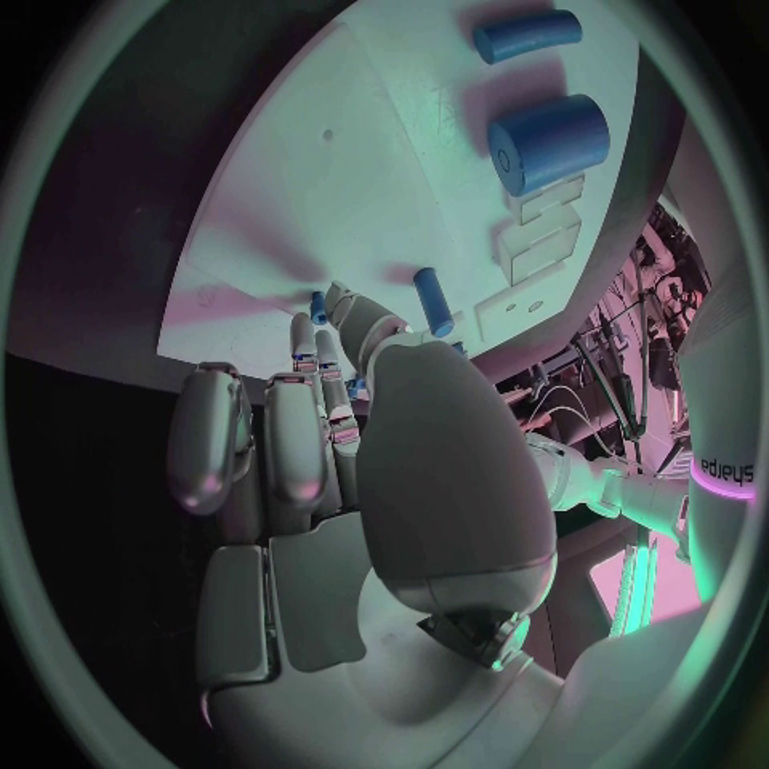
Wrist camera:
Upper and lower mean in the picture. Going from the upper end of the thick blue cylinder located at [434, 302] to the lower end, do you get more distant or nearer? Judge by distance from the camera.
nearer
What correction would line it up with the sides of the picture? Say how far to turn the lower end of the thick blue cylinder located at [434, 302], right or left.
turn it left by 20 degrees
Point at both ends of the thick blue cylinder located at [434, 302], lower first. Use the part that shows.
[445, 335] and [421, 270]
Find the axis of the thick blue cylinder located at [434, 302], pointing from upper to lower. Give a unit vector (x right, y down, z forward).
(0.24, 0.91, -0.34)
